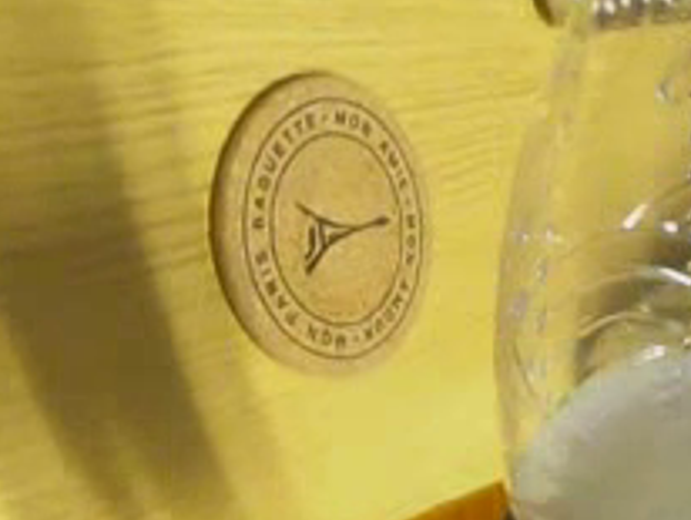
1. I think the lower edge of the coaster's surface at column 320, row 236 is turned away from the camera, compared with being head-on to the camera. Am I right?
No.
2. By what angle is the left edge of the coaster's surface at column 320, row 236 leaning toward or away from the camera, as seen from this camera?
Toward the camera by 42°.
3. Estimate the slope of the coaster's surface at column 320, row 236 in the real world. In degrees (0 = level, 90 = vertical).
1°.
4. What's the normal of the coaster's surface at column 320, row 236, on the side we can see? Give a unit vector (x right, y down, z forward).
[0.67, -0.18, -0.72]
